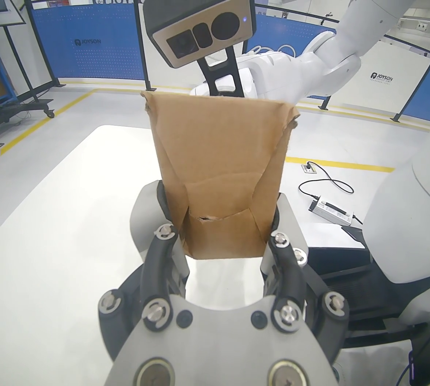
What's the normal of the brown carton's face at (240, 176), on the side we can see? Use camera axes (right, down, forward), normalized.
x=-0.04, y=0.43, z=-0.90
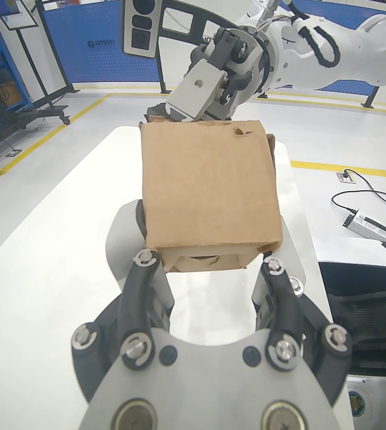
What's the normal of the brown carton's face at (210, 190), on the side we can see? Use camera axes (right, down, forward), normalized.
x=-0.05, y=-0.28, z=-0.96
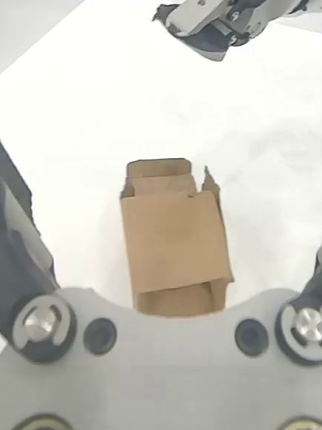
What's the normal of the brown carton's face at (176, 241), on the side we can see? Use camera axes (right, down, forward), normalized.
x=-0.02, y=-0.47, z=-0.88
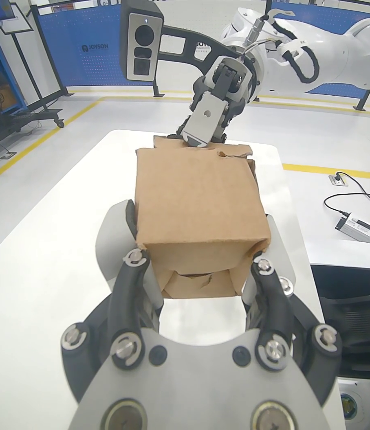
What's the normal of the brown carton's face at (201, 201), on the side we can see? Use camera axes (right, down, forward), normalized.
x=-0.01, y=-0.58, z=-0.82
